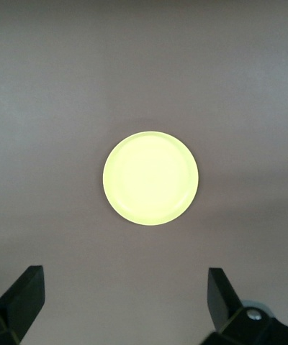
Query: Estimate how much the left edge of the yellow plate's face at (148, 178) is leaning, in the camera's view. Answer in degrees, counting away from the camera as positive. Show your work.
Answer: Normal (right, down, forward): [0.02, 0.15, -0.99]
Result: -2
